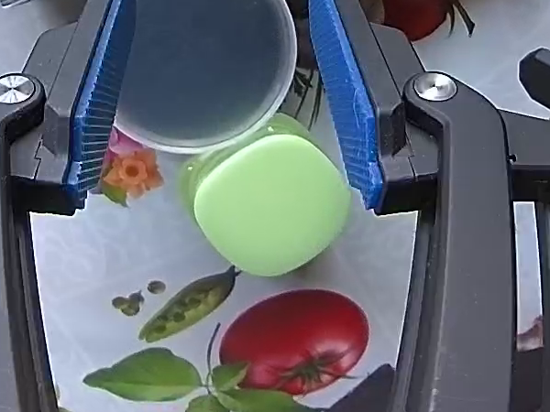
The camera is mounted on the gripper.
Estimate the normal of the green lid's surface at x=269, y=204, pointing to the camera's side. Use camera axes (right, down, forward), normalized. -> [0.18, 0.28, -0.94]
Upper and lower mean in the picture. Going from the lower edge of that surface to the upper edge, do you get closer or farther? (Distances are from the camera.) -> Closer
